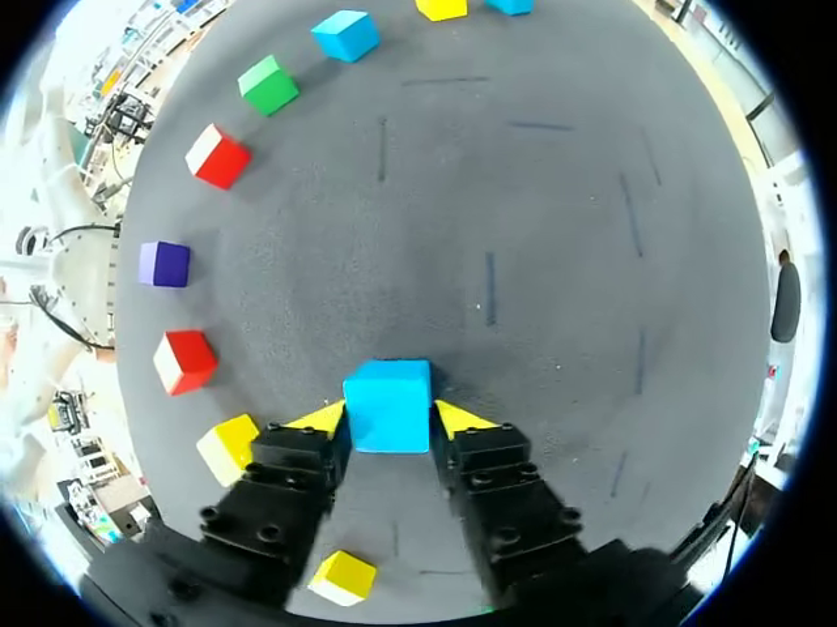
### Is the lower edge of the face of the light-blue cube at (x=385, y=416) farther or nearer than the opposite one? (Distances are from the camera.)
Farther.

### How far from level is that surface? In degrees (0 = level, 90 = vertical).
8 degrees.

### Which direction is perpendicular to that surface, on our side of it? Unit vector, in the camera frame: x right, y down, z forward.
x=-0.02, y=0.09, z=-1.00

